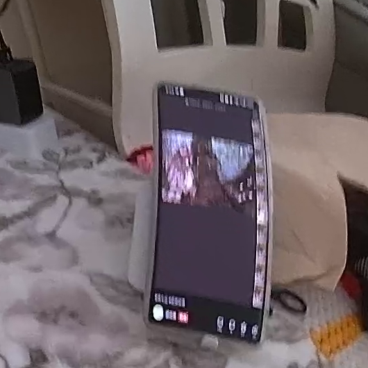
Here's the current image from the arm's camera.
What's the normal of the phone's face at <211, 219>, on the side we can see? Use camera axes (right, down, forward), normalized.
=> (0.10, -0.35, -0.93)
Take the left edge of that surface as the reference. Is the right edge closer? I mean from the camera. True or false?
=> False.
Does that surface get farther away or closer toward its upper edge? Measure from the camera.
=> Farther away.
